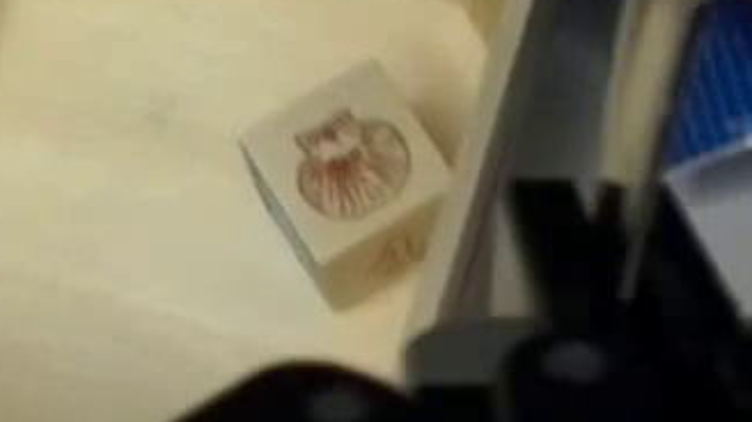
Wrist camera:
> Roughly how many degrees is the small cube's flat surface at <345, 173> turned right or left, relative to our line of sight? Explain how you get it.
Normal (right, down, forward): x=-0.09, y=-0.30, z=-0.95
Result: 6° left
